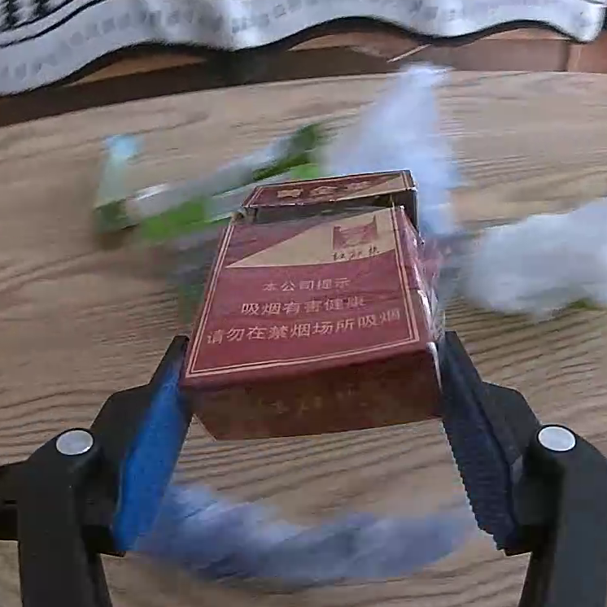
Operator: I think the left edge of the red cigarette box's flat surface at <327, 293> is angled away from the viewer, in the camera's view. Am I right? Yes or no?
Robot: yes
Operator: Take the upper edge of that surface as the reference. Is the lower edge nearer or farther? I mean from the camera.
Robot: nearer
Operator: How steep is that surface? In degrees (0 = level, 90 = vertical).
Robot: 18°
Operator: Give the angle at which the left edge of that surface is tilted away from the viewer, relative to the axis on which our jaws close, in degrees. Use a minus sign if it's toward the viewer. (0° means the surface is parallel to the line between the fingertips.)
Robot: 13
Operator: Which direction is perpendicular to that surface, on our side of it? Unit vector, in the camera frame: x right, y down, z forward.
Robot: (-0.22, -0.76, -0.62)
